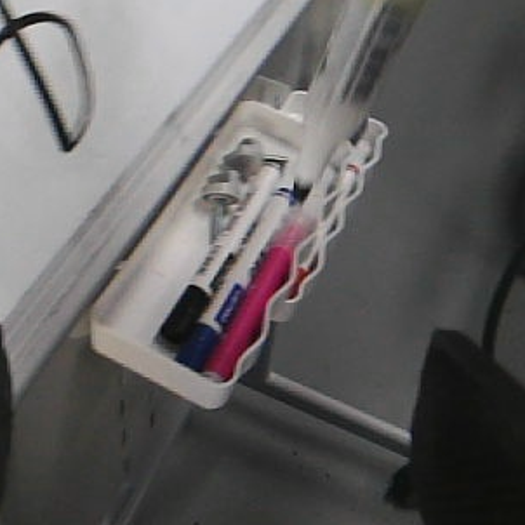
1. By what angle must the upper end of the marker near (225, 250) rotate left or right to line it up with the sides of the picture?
Turn it 32 degrees left.
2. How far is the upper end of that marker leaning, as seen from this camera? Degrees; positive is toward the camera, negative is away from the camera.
-36
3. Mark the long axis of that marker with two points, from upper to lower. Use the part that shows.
(280, 162) and (169, 341)
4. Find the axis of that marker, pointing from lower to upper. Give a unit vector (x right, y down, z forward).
[0.41, -0.70, 0.58]
